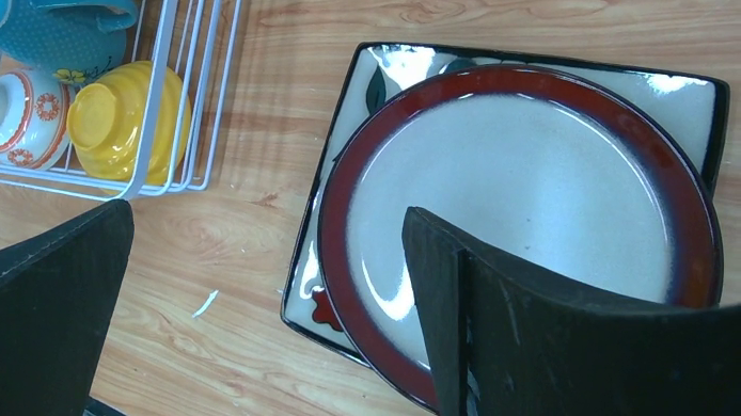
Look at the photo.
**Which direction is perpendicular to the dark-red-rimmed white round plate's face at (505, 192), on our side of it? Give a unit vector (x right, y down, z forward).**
[-0.31, -0.12, -0.94]

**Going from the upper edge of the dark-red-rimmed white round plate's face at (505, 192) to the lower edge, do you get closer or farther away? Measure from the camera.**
Closer

